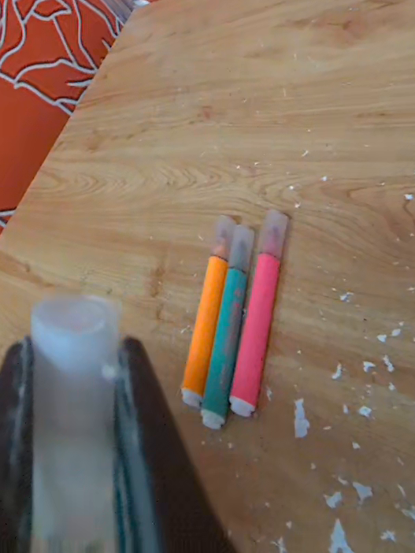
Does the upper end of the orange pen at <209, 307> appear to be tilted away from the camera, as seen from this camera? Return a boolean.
True

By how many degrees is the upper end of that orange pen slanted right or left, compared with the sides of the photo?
Right by 12 degrees.

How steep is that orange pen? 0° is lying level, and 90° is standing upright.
1 degree.

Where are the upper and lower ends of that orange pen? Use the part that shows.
<228, 217> and <189, 406>

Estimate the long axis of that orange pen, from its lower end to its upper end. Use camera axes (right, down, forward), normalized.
[0.24, -0.86, 0.44]

